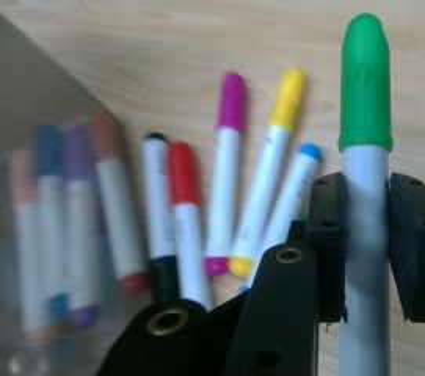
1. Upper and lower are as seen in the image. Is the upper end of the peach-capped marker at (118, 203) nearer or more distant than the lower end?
More distant.
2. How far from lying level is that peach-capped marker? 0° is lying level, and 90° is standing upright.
0°.
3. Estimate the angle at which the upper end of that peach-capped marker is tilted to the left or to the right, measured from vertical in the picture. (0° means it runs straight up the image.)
Left by 12°.
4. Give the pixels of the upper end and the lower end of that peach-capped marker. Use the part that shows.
(99, 111) and (136, 292)
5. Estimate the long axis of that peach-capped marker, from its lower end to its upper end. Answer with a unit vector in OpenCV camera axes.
(-0.27, -0.83, 0.50)
